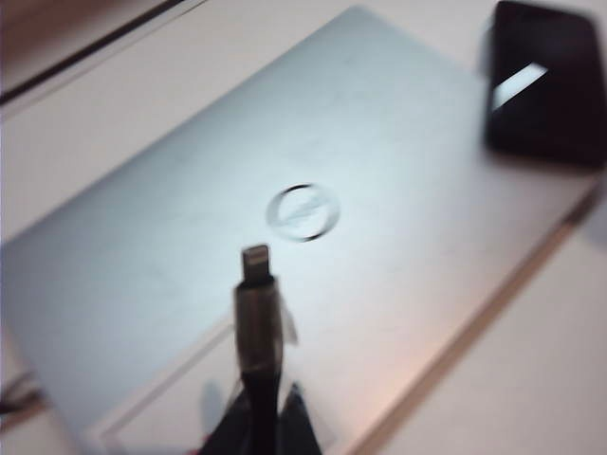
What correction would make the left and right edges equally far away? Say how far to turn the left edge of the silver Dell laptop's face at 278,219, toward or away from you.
turn it toward me by 6 degrees
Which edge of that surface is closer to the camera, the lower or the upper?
the lower edge
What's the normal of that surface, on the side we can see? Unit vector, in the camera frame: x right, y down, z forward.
(-0.05, -0.47, -0.88)
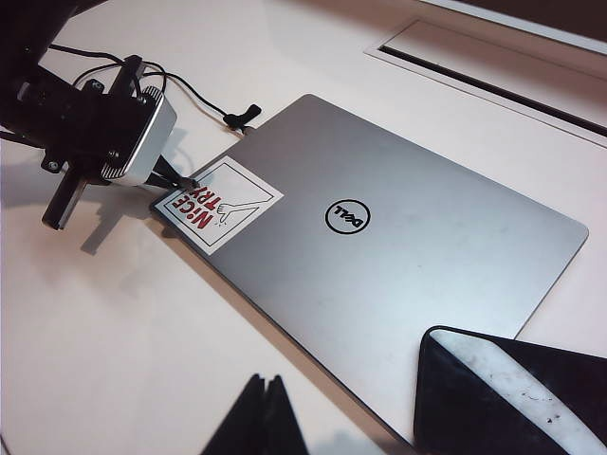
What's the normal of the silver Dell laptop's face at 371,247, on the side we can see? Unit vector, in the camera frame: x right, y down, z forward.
(-0.13, -0.61, -0.78)
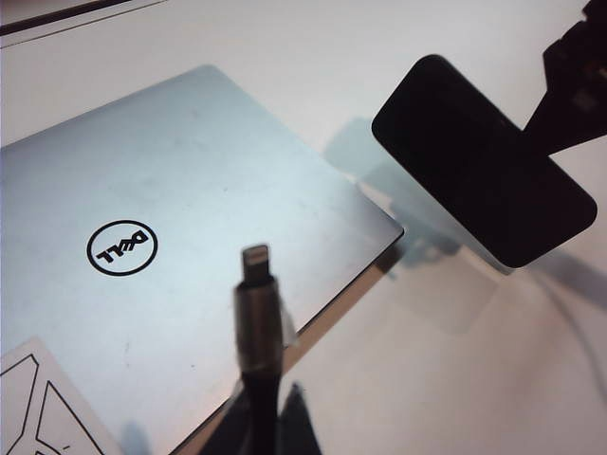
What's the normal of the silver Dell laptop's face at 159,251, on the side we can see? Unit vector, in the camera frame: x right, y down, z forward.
(0.19, -0.55, -0.81)
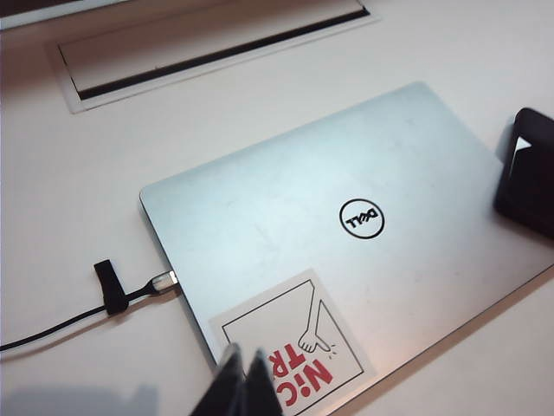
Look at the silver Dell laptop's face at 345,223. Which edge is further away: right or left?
the right edge
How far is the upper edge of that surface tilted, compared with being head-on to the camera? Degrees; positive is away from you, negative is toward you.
28
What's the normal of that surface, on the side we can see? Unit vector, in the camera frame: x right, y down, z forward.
(0.07, -0.49, -0.87)
